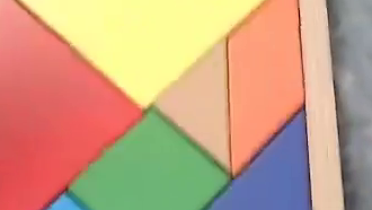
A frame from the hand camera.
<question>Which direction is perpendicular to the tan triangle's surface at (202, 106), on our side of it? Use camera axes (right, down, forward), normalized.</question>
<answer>[-0.21, -0.38, -0.90]</answer>
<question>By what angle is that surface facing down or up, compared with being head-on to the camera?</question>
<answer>up by 23°</answer>
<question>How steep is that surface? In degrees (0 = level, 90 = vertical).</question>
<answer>1°</answer>
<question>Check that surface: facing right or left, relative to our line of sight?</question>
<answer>left</answer>
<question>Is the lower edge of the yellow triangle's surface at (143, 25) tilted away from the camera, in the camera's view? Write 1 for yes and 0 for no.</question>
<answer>0</answer>
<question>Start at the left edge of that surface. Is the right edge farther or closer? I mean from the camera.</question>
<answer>closer</answer>
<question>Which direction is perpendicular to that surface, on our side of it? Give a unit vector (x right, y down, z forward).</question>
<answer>[-0.21, -0.40, -0.89]</answer>
